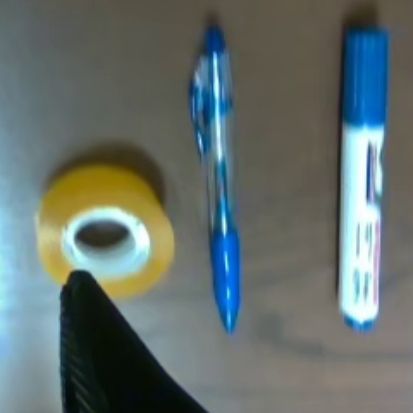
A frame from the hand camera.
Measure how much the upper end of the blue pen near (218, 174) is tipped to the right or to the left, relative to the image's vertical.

To the left by 5 degrees.

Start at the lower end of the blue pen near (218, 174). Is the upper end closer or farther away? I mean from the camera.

Closer.

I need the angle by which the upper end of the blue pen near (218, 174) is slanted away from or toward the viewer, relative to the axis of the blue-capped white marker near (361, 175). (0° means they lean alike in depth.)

0 degrees.

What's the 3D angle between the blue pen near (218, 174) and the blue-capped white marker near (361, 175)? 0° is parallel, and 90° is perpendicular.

1 degree.

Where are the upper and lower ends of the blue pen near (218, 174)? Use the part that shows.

(205, 27) and (230, 331)

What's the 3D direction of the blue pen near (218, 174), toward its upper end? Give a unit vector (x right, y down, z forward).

[-0.06, -0.87, -0.49]

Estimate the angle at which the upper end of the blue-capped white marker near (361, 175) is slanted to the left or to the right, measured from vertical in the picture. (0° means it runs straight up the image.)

To the right by 2 degrees.

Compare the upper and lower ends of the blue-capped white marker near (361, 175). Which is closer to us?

The upper end.

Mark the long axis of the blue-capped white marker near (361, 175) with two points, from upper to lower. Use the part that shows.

(366, 27) and (355, 328)

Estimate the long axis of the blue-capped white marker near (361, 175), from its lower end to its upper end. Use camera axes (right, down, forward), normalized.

[-0.03, -0.87, -0.50]

